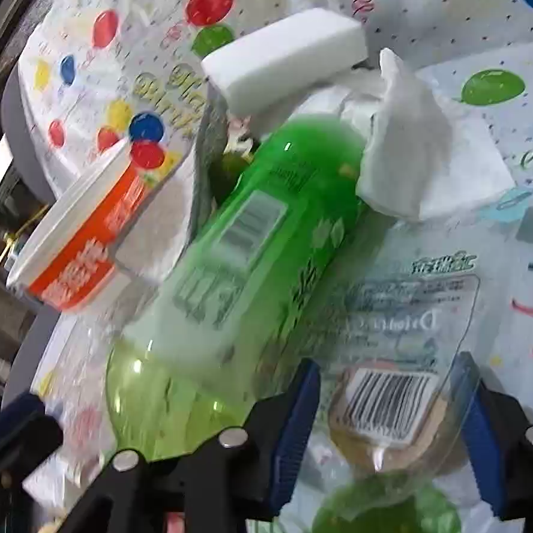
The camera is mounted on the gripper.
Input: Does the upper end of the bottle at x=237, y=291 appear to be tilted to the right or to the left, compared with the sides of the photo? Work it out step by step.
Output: Ends: upper x=351, y=128; lower x=144, y=464
Result: To the right
